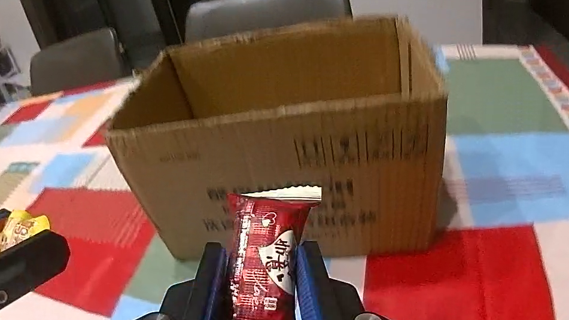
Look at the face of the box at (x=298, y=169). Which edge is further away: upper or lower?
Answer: The lower edge
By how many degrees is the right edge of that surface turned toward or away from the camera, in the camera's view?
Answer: 5 deg toward the camera
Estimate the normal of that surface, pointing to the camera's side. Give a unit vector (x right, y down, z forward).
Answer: x=-0.09, y=0.66, z=-0.75
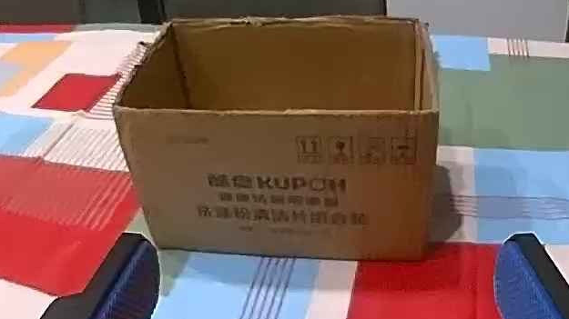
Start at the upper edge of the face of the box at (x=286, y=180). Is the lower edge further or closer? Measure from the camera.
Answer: Further
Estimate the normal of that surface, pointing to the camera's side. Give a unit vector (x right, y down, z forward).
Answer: x=-0.15, y=0.65, z=-0.75
